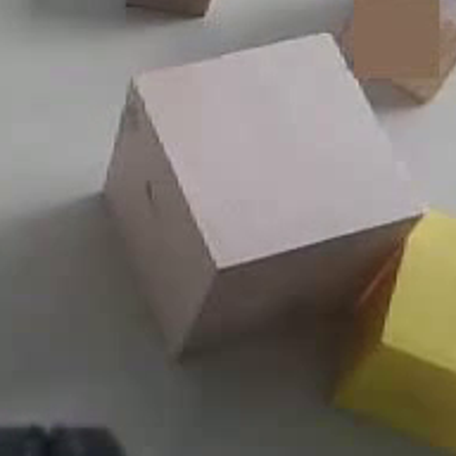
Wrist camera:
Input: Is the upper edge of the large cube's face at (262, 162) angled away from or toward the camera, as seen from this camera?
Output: Away from the camera
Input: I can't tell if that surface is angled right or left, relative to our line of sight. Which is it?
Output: Right
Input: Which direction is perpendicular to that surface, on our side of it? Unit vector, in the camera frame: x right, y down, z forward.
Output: [0.24, -0.48, -0.85]
